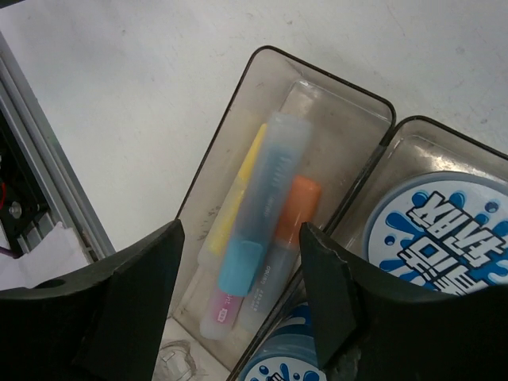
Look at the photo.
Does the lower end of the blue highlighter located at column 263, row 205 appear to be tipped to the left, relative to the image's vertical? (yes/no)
Yes

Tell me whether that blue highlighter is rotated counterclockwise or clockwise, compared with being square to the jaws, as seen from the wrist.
CW

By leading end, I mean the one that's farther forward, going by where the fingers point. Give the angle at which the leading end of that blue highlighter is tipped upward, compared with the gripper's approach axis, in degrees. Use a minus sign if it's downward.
49

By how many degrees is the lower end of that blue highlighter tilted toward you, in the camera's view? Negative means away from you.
-11

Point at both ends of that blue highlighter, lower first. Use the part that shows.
column 228, row 293 and column 297, row 117

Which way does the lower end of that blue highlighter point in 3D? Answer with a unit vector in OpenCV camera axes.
(-0.35, 0.92, 0.15)

